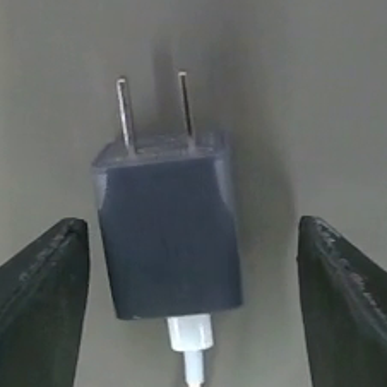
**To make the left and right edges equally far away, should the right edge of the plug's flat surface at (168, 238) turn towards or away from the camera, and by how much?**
turn it 4° away from the camera

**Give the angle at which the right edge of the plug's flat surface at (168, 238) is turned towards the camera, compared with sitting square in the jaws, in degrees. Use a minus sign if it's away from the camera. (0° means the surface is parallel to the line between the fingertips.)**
1

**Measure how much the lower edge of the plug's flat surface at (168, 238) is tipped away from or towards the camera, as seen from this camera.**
20° away from the camera

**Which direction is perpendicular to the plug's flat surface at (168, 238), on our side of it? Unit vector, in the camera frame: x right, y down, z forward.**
(-0.03, 0.28, -0.96)

